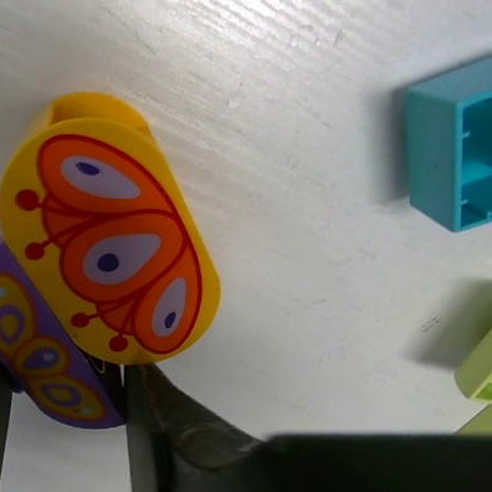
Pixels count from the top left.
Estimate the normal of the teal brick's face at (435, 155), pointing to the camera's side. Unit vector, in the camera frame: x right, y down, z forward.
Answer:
x=-0.94, y=0.29, z=-0.15
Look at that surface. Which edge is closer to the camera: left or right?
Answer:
right
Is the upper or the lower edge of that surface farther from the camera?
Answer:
lower
